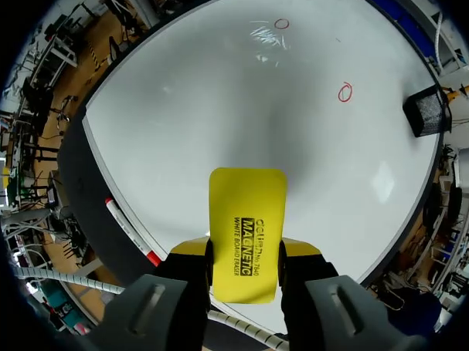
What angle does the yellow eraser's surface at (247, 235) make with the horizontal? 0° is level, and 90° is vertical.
3°
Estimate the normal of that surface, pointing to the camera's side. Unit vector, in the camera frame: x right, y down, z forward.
[-0.10, -0.01, -1.00]
